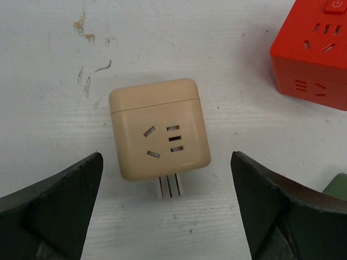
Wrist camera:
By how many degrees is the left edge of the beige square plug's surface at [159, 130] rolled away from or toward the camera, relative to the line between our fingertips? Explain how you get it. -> Normal (right, down, forward): [0.04, -0.02, -1.00]
Line between the fingertips: [1.00, 0.00, -0.01]
Result: 3 degrees toward
